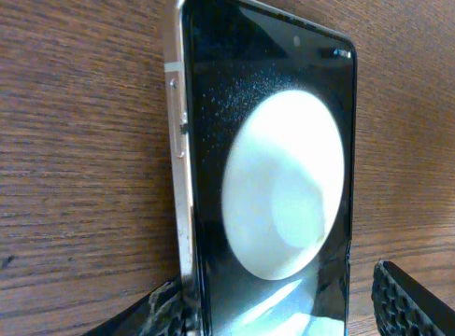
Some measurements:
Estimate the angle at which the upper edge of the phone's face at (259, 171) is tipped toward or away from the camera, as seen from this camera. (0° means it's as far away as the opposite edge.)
Toward the camera by 9 deg.
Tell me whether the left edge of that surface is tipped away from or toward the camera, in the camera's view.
Toward the camera.
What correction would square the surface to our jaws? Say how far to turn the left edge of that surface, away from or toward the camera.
Turn it away from the camera by 41 deg.
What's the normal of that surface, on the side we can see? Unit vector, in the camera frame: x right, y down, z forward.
(0.46, 0.13, -0.88)
